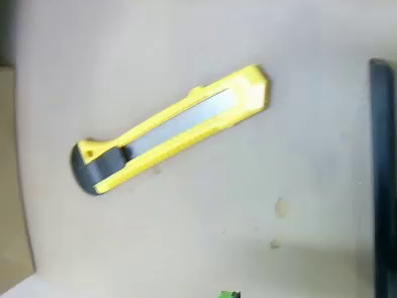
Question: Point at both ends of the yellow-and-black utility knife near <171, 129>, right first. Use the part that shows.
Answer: <268, 82> and <78, 183>

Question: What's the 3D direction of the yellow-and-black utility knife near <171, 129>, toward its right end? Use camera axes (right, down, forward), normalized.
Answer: [0.79, -0.36, -0.49]

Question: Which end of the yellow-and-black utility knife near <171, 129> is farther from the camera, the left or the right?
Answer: left

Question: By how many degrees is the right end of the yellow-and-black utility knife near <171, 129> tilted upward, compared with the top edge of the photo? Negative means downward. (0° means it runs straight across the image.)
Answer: 28

